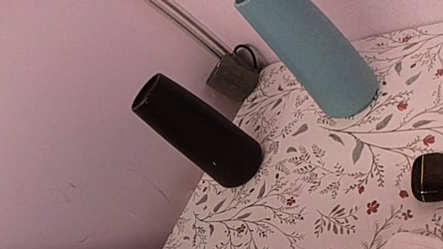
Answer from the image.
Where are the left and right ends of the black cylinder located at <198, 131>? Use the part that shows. <142, 88> and <252, 176>
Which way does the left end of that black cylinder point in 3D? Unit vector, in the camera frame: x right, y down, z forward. x=-0.70, y=-0.61, z=-0.37
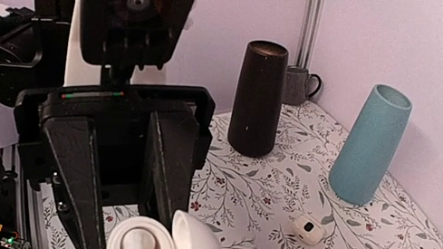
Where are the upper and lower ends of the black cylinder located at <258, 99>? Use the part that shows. <268, 41> and <247, 156>
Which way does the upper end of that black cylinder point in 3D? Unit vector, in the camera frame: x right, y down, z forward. x=0.11, y=-0.84, z=-0.53
